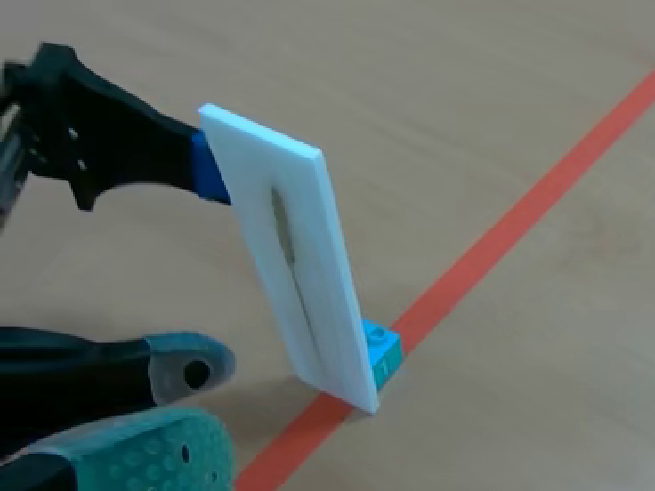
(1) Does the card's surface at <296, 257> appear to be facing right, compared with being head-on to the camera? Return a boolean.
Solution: False
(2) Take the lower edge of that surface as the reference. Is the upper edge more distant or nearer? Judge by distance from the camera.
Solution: Nearer.
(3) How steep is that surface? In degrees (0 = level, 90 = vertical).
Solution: 89 degrees.
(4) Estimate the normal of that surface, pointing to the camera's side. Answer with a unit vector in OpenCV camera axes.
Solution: x=-0.63, y=0.58, z=-0.51
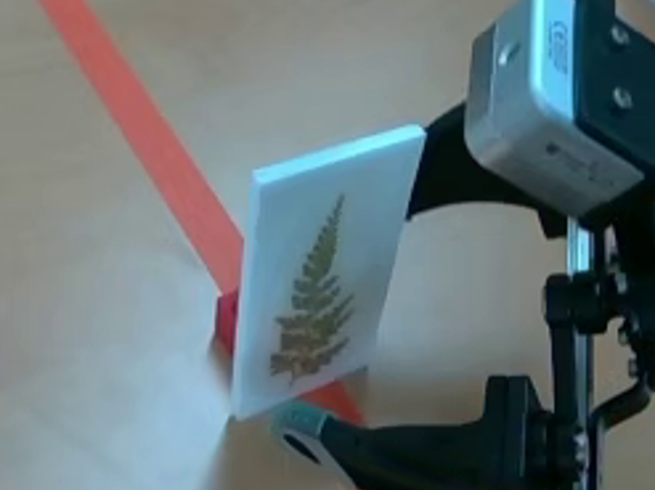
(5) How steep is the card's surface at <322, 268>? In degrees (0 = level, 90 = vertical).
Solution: 85 degrees.
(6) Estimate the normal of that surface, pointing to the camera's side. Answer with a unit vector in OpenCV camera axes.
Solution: x=0.48, y=0.69, z=-0.55
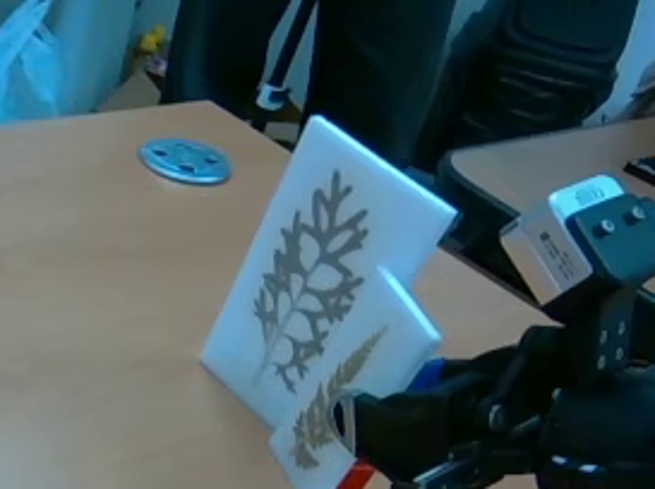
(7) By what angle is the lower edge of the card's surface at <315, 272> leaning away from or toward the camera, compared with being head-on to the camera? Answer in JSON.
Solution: {"direction": "away", "degrees": 4}
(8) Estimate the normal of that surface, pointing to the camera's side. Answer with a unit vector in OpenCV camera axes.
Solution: x=-0.64, y=0.04, z=-0.76
